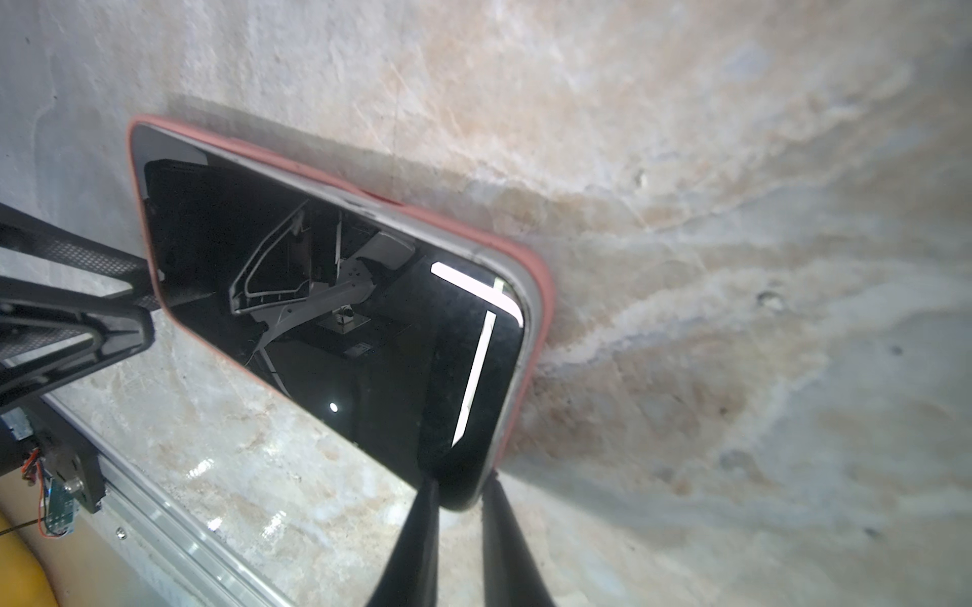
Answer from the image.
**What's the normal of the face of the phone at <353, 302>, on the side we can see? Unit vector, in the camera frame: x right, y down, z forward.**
[-0.35, 0.29, -0.89]

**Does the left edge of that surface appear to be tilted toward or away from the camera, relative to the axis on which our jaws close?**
away

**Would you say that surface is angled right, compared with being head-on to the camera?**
no

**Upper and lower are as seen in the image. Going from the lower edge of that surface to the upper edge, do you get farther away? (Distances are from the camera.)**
no

